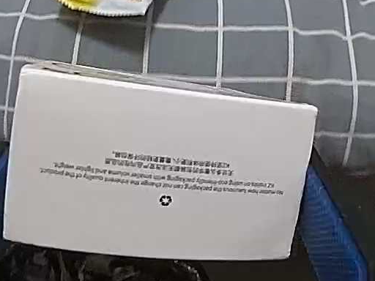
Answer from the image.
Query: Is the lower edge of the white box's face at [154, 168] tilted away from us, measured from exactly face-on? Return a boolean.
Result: true
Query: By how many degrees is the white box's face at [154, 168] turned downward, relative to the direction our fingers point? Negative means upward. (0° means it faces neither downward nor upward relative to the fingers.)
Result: -20
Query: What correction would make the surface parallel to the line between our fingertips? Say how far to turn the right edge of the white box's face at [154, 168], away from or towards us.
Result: turn it towards us by 6 deg
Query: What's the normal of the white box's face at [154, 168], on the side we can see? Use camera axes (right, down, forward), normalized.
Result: x=0.18, y=0.14, z=-0.97
